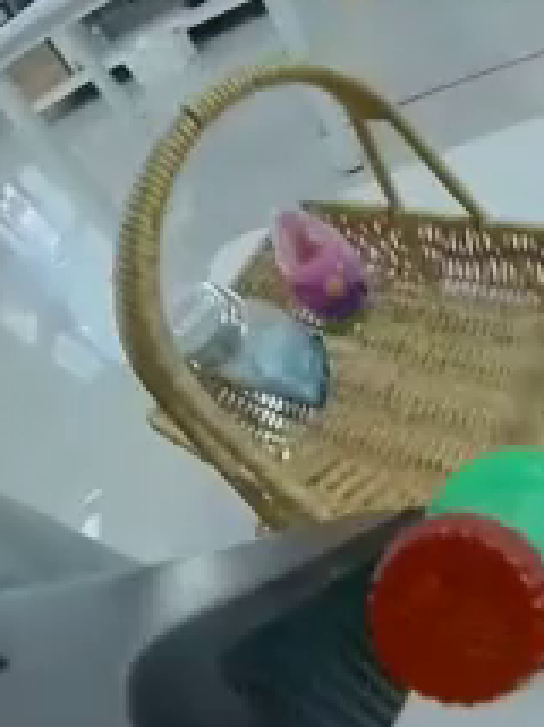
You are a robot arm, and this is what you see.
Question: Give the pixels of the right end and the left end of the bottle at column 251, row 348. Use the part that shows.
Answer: column 331, row 383 and column 170, row 310

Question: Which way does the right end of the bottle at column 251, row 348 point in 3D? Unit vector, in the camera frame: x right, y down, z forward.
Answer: x=0.79, y=0.34, z=0.51

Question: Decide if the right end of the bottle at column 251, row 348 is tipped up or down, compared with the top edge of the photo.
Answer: Down

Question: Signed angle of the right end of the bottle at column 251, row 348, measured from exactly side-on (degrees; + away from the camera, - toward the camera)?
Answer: 29

